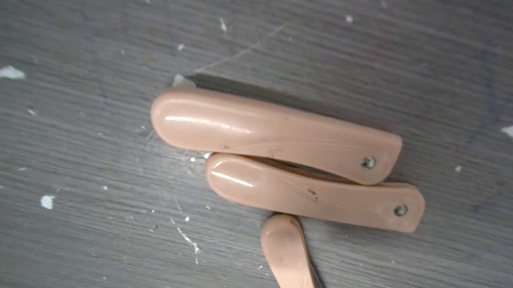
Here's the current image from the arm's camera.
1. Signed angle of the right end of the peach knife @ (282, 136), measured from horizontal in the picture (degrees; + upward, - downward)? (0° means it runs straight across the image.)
-13
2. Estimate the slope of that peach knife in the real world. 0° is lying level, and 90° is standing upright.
3 degrees
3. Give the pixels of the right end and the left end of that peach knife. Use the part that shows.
(397, 162) and (151, 107)
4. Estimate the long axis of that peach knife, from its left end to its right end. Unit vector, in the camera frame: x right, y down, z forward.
[0.97, 0.18, -0.14]
